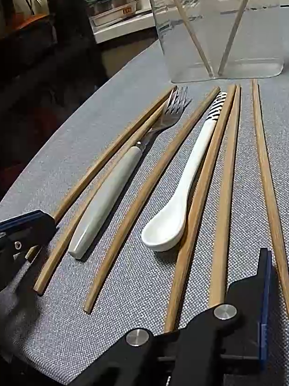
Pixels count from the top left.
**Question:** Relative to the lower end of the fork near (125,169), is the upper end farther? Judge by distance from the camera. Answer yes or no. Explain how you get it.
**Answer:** Ends: upper (190,90); lower (70,255)
Axis, lower to upper (right, down, forward): [0.42, -0.67, 0.62]
Result: yes

